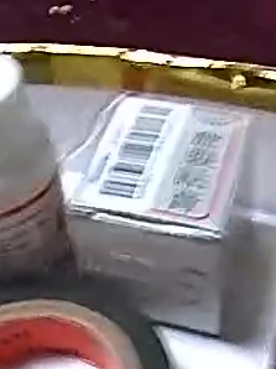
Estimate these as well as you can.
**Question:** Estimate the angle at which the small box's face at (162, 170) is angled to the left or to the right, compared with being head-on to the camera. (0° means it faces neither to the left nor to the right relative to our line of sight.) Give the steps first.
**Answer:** Normal (right, down, forward): (0.03, -0.75, -0.66)
Result: 4 degrees to the right

